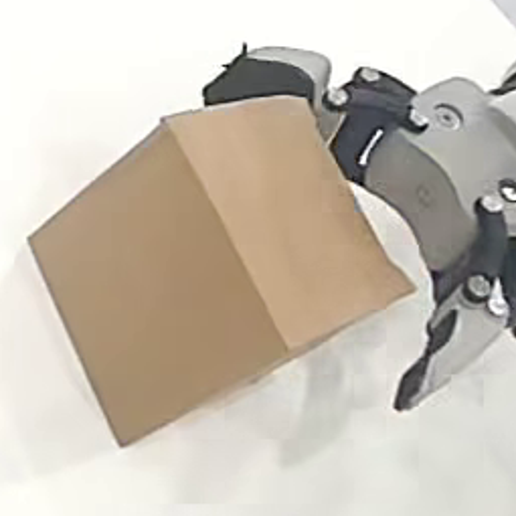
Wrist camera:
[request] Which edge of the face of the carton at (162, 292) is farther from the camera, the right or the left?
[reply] The left edge.
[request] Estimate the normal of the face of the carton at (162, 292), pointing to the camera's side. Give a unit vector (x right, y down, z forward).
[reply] (-0.58, 0.22, -0.79)
